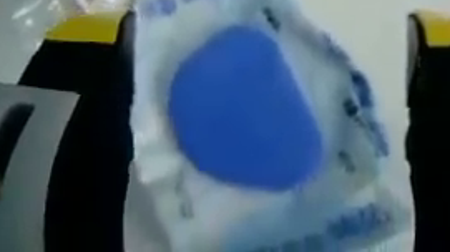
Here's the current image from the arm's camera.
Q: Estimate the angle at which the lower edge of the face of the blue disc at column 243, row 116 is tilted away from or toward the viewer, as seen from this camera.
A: toward by 19°
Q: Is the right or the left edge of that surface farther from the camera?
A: left
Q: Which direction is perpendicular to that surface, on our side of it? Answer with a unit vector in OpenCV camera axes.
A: x=-0.20, y=-0.30, z=-0.93
